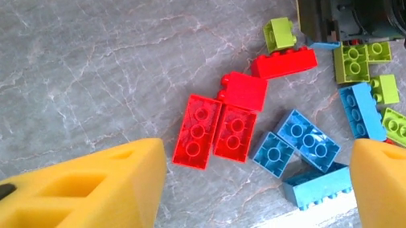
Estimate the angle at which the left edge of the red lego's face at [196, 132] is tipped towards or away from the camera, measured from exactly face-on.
1° towards.
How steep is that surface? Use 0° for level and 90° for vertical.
5°.
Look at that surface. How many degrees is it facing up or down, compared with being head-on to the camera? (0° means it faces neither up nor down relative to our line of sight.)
1° up.
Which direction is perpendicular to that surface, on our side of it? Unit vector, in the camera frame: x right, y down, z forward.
x=0.03, y=-0.07, z=-1.00
